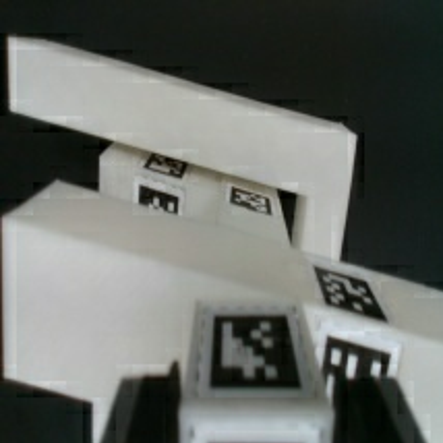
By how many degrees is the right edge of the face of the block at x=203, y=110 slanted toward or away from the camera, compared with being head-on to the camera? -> Toward by 8 degrees
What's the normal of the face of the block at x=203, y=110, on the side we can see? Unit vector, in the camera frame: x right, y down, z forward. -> [-0.08, 0.25, -0.96]
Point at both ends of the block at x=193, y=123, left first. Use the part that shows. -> x=7, y=68 and x=352, y=171
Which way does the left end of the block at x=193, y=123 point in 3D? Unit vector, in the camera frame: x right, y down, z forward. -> [-0.99, -0.17, 0.04]
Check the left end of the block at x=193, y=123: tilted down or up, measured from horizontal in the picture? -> Up
